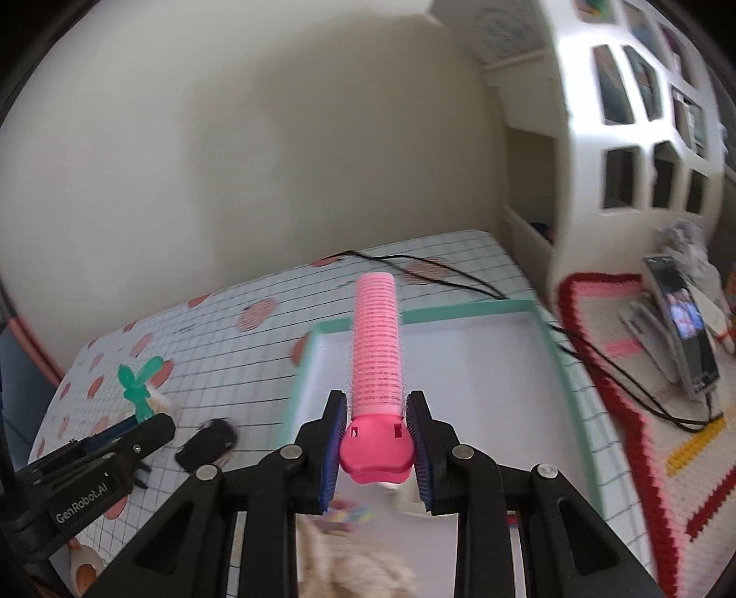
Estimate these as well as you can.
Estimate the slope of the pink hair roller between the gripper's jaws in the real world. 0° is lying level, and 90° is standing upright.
8 deg.
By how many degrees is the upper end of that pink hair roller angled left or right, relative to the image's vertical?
1 deg left.
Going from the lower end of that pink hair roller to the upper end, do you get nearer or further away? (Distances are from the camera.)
Further away.
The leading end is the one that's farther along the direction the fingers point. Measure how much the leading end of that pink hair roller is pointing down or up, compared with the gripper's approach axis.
36 deg up.
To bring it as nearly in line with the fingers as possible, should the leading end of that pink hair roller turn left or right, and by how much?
0 deg.
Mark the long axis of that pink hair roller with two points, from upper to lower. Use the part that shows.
column 375, row 273 and column 377, row 483
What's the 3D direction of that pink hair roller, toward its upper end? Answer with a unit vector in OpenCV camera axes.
[0.01, -0.72, 0.70]
